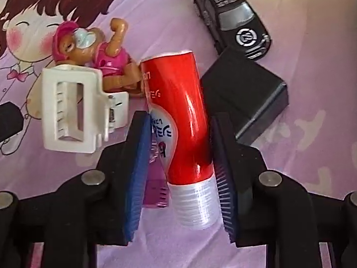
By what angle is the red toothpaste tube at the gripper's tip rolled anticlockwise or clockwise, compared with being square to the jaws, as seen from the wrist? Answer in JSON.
{"direction": "anticlockwise", "degrees": 11}

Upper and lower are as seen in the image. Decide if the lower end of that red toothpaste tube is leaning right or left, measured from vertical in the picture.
right

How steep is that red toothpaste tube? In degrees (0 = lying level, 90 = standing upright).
33°

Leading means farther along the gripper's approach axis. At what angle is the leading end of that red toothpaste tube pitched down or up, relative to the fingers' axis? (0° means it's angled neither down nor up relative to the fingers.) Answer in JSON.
{"direction": "up", "degrees": 66}

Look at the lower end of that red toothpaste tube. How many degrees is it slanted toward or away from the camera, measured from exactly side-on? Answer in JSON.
{"direction": "away", "degrees": 11}

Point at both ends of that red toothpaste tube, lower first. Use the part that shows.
(x=200, y=228) and (x=167, y=53)

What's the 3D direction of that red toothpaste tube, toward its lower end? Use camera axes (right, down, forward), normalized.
(0.18, 0.97, 0.15)

